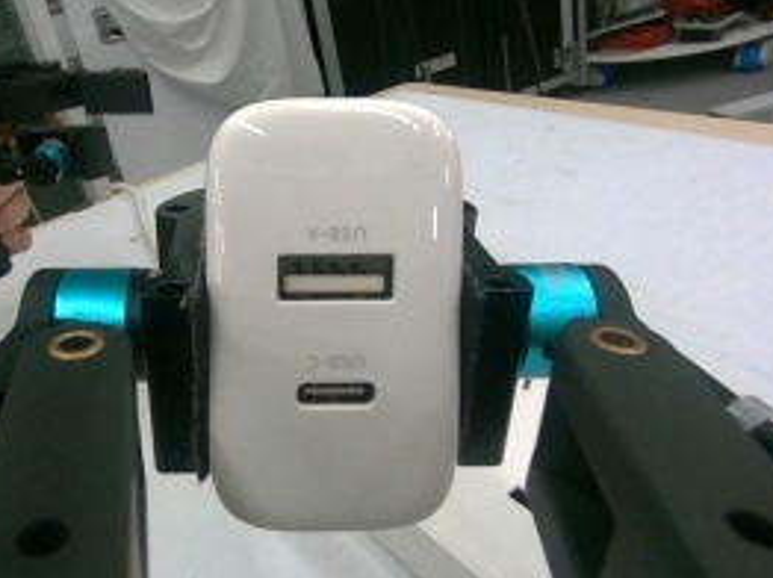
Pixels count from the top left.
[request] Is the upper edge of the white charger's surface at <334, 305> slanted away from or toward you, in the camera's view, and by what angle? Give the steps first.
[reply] Normal (right, down, forward): (0.17, 0.12, -0.98)
Result: Toward me by 8 deg.
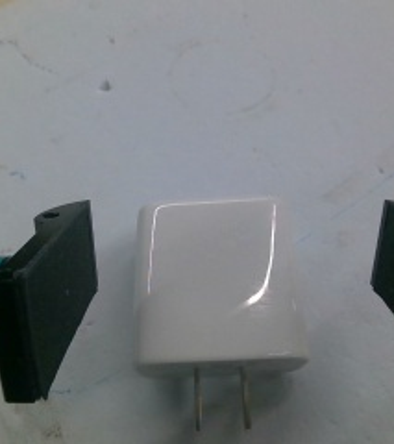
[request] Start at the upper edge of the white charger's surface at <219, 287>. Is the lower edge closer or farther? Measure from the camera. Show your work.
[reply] Normal (right, down, forward): (-0.03, -0.49, -0.87)
Result: Closer.
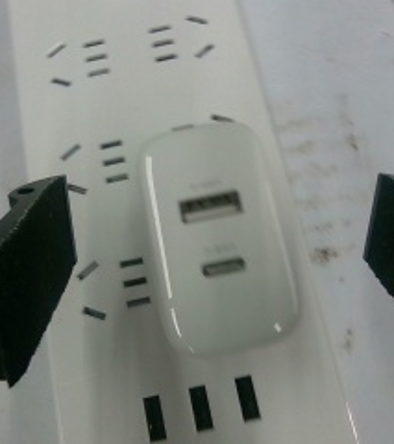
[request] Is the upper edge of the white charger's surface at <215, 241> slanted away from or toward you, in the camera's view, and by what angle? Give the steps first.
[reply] Normal (right, down, forward): (-0.02, -0.24, -0.97)
Result: Away from me by 11 deg.
